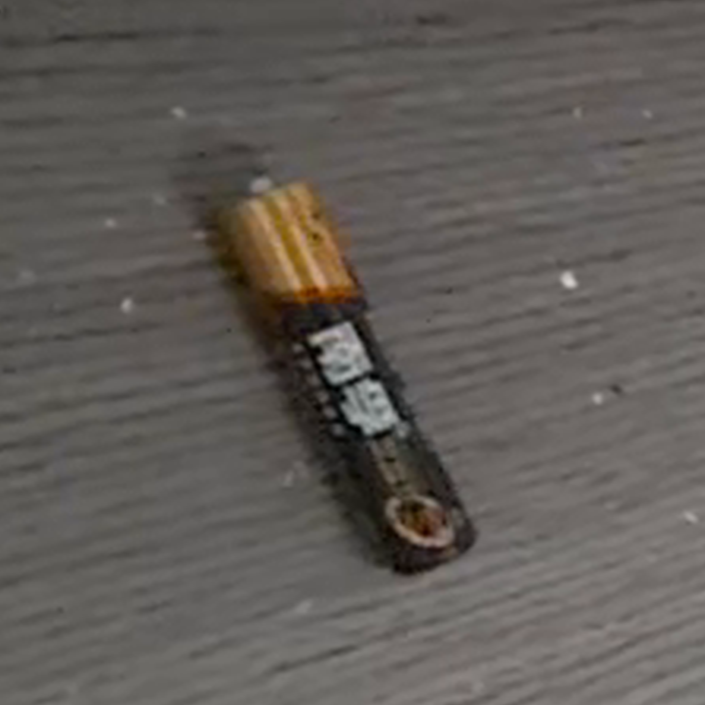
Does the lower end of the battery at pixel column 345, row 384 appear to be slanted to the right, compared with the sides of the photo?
yes
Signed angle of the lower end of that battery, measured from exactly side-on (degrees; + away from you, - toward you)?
6
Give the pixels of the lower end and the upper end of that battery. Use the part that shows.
column 433, row 567 and column 252, row 192
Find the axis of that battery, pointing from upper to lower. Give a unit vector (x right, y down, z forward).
x=0.40, y=0.91, z=0.09
